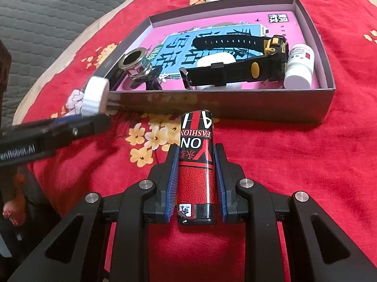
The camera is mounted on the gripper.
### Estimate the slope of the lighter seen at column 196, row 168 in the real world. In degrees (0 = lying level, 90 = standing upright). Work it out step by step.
Ends: upper column 196, row 110; lower column 197, row 224
Axis, lower to upper (right, down, forward): (0.01, -0.89, 0.46)
Up: (-0.33, -0.46, -0.83)
Result: 1 degree

